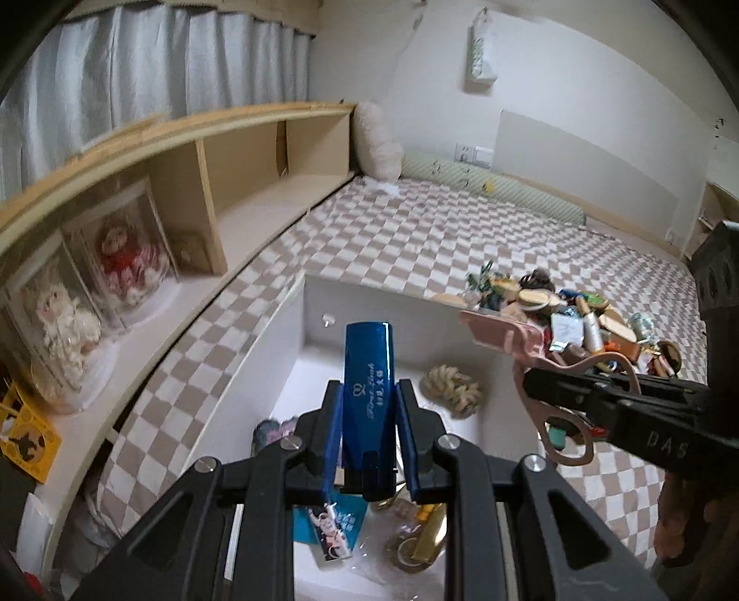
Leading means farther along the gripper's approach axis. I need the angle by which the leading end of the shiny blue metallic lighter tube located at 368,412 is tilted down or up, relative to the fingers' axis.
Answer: 47° up
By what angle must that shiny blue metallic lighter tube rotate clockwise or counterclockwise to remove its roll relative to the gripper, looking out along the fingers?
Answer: turn it 1° counterclockwise
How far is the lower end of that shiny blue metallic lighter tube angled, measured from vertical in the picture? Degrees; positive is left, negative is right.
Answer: 1
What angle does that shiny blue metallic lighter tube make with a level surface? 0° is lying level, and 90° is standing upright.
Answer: 20°
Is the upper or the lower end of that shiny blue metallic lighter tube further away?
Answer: the upper end
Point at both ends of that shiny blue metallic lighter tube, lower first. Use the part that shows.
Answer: 367,500 and 369,322
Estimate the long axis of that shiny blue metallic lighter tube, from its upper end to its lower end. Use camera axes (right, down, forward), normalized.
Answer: (-0.01, 0.86, -0.51)
